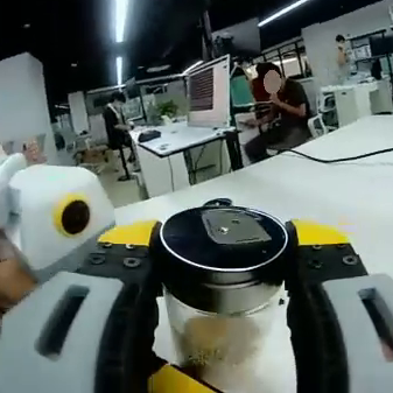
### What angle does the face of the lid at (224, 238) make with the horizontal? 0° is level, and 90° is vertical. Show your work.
Normal (right, down, forward): (0.01, -0.88, -0.47)
Up: (-0.22, -0.91, -0.36)
Result: 15°

